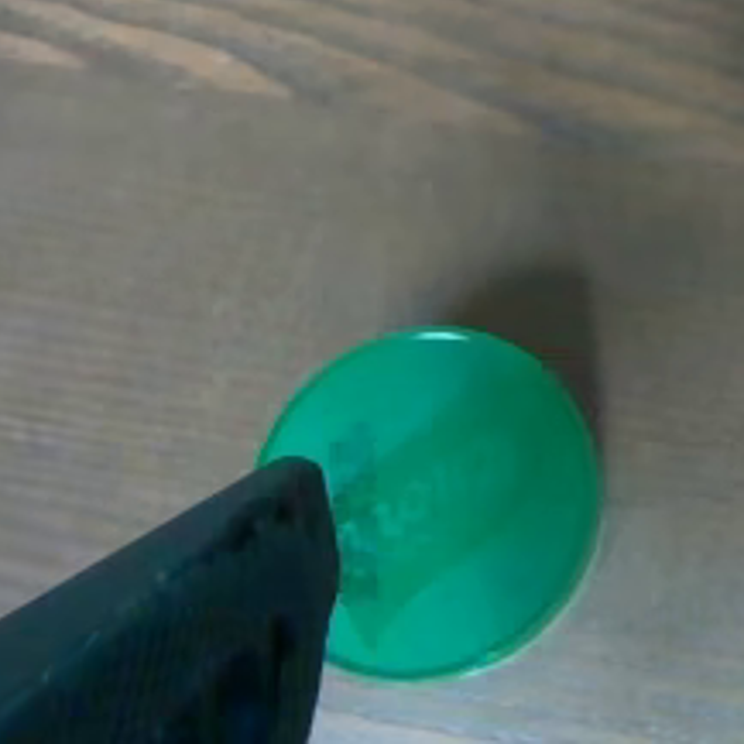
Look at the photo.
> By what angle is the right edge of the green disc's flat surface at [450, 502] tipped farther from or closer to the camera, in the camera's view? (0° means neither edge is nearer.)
0°.
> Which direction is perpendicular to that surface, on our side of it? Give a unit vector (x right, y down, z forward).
x=-0.06, y=-0.20, z=-0.98
